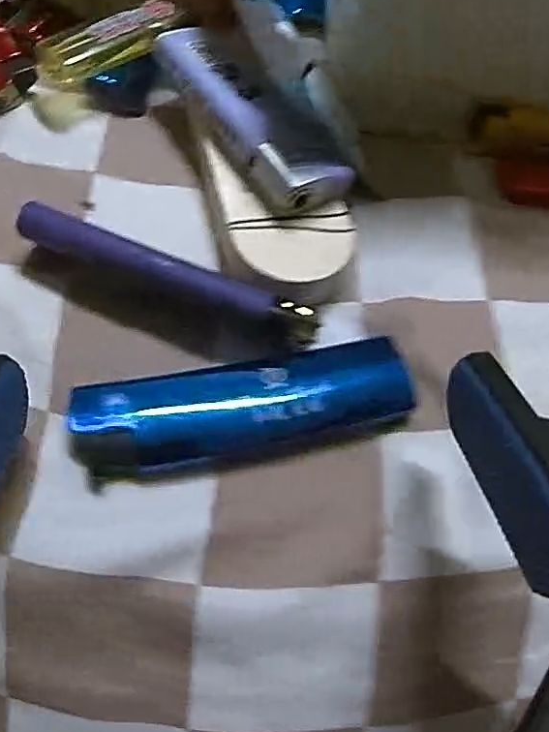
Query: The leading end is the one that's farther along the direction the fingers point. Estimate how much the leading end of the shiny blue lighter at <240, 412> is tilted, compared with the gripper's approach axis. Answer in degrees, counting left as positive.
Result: -75
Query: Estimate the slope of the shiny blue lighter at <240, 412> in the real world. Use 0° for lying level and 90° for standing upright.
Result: 2 degrees
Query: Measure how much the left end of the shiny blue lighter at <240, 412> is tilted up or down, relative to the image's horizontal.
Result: down by 13 degrees
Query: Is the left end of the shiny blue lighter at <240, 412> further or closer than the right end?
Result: closer
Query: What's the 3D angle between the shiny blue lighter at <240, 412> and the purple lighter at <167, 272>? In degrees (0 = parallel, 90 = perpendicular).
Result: 34 degrees
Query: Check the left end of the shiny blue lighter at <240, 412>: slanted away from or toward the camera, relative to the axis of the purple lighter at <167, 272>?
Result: toward the camera
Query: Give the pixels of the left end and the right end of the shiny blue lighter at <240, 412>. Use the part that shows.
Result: <70, 444> and <408, 369>
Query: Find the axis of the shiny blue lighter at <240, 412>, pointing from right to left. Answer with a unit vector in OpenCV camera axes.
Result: (-0.94, 0.21, -0.26)
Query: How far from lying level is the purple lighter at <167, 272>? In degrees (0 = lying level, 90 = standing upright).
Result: 4 degrees
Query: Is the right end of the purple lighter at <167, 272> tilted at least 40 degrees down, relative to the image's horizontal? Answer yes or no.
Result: no
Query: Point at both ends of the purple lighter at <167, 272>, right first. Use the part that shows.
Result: <317, 326> and <18, 213>
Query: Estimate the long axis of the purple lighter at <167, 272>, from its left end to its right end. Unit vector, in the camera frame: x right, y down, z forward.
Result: (0.94, 0.34, 0.07)
